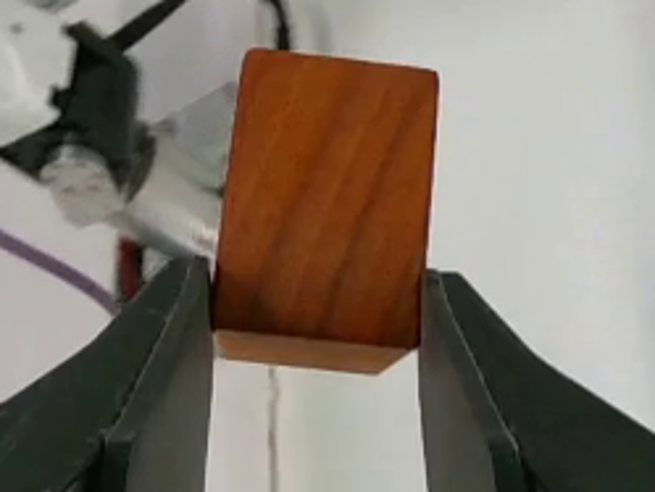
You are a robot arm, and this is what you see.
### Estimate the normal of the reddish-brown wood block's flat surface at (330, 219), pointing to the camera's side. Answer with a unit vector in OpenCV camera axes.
[0.08, -0.16, -0.98]

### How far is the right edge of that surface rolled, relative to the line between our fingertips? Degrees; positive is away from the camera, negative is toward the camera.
4

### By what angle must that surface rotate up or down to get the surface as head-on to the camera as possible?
turn it 11° down

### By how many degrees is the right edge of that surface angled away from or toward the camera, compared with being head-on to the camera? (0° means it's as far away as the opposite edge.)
5° away

